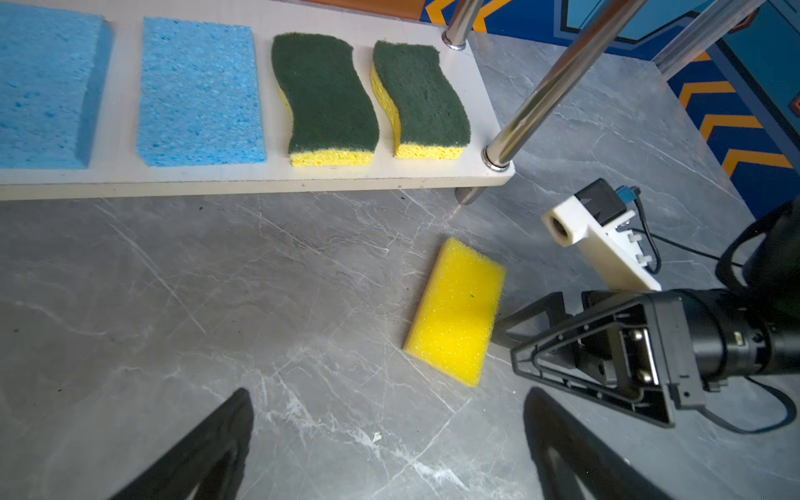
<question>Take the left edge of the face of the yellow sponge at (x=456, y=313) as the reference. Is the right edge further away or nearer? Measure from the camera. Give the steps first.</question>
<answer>Normal (right, down, forward): x=0.29, y=-0.35, z=-0.89
Result: further away</answer>
